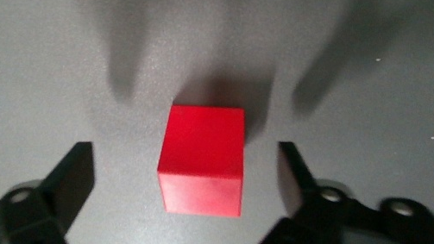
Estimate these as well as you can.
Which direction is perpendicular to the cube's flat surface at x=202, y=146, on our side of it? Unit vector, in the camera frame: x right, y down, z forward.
(0.02, -0.64, -0.77)
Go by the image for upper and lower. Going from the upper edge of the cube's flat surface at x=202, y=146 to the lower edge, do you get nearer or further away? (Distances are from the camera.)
nearer
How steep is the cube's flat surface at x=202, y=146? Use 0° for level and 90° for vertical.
86 degrees
